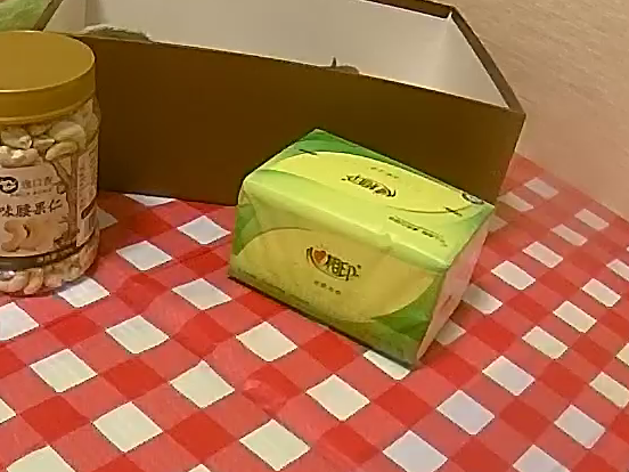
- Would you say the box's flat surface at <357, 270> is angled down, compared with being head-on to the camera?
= Yes.
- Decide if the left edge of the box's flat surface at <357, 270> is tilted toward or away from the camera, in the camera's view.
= Away from the camera.
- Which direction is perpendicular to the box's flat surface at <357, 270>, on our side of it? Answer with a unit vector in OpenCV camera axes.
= x=-0.45, y=0.40, z=-0.80
